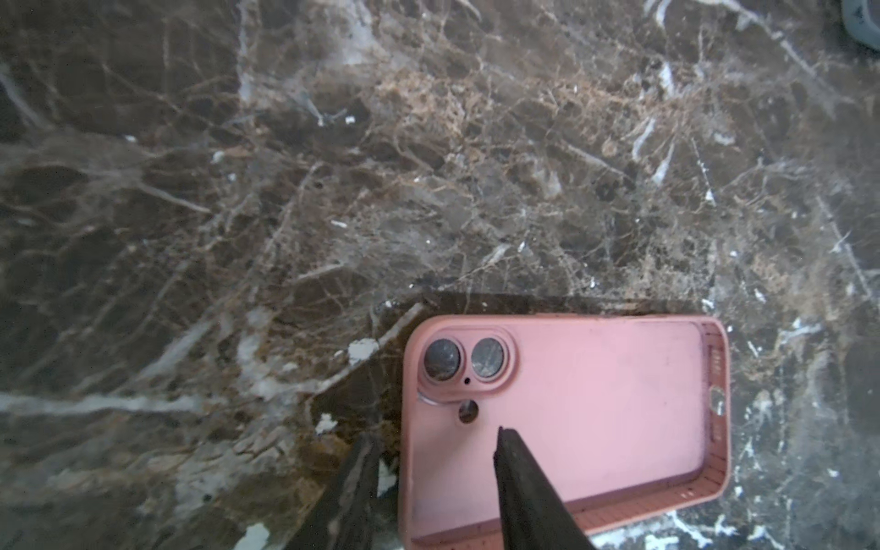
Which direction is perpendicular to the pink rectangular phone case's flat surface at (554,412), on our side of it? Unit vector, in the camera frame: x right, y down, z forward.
[0.32, -0.02, -0.95]
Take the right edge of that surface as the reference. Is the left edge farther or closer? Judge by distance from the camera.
Closer.
